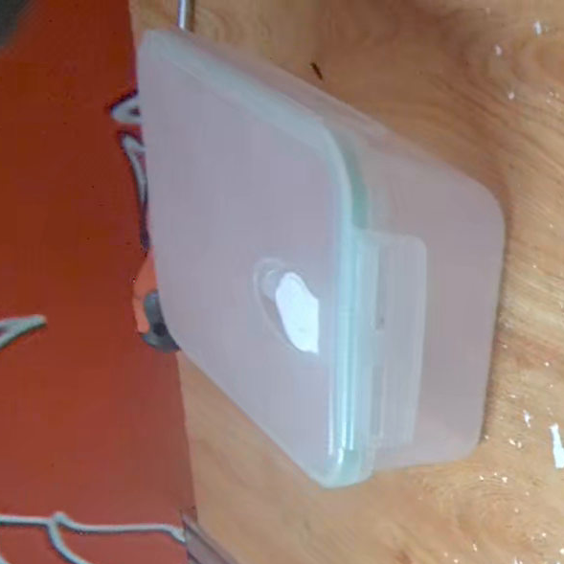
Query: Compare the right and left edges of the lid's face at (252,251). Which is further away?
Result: Left
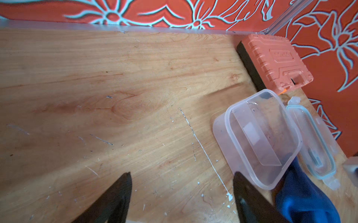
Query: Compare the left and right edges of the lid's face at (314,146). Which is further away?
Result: Right
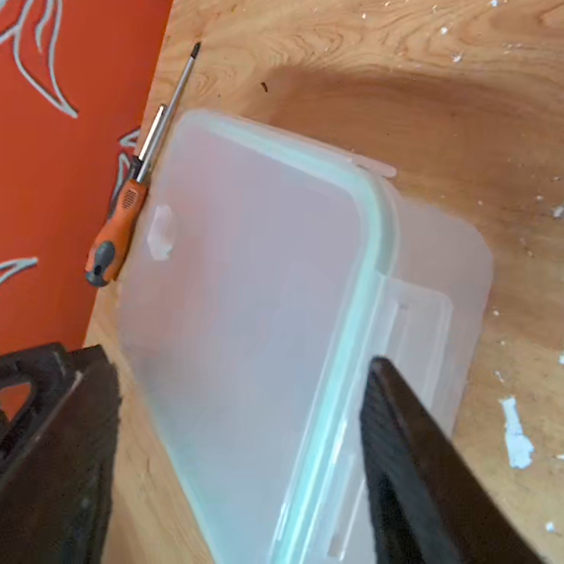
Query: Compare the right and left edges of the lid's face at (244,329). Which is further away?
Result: Left
